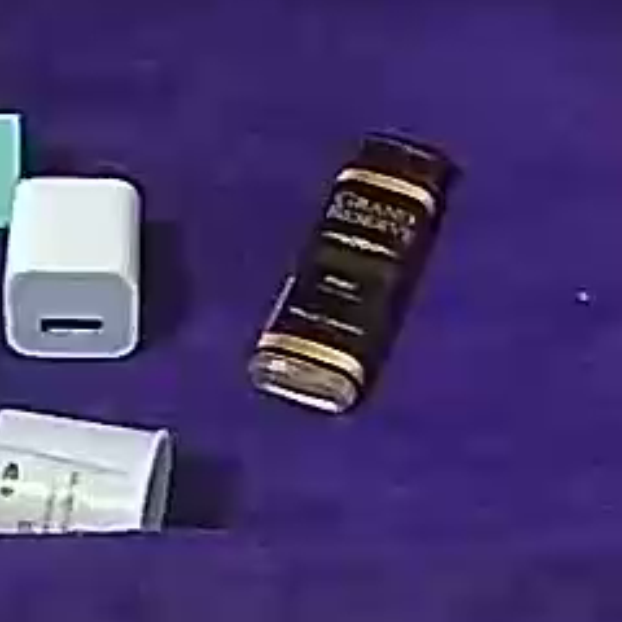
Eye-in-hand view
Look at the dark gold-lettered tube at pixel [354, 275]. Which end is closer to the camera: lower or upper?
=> the lower end
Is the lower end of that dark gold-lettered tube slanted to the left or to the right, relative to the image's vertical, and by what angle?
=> 25 degrees to the left
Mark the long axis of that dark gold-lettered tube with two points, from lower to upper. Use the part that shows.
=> [291, 410] and [417, 140]
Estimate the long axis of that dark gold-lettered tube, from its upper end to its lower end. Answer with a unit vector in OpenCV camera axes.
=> x=-0.33, y=0.68, z=-0.66
